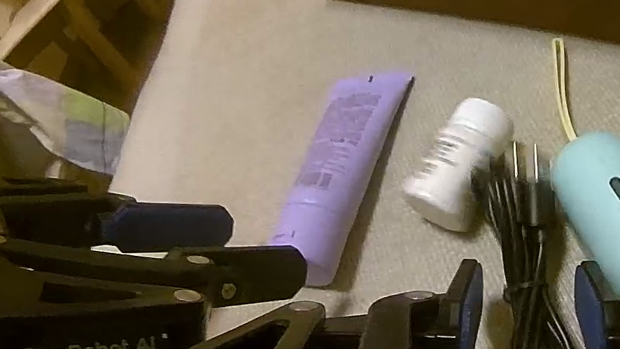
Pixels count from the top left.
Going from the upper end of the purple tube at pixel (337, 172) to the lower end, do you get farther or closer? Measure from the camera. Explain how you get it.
Ends: lower (301, 284); upper (378, 61)
Axis, upper to lower (right, down, forward): [-0.30, 0.77, -0.57]
Result: Closer.
